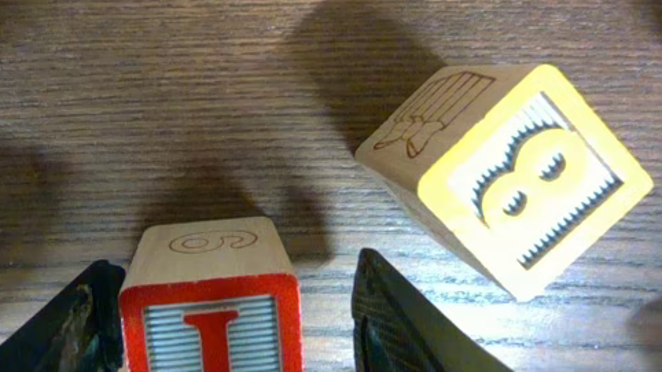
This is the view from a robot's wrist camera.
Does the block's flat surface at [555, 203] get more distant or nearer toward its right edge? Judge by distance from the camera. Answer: More distant
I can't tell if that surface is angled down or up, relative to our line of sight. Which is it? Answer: Down
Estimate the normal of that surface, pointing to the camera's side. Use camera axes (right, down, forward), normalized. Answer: [0.27, 0.25, -0.93]
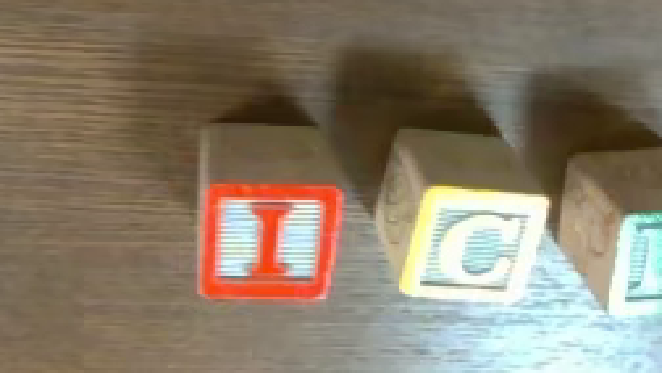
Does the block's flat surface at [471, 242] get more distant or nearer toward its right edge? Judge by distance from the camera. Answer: More distant
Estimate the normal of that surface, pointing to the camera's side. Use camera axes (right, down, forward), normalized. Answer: [0.15, 0.49, -0.86]
